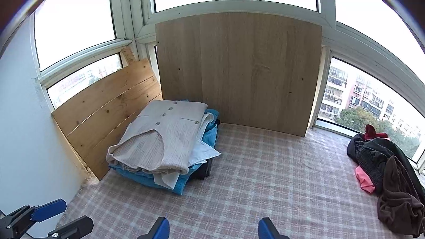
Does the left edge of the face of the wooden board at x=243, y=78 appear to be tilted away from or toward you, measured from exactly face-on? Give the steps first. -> Normal (right, down, forward): [-0.34, 0.35, -0.87]
Result: Away from me
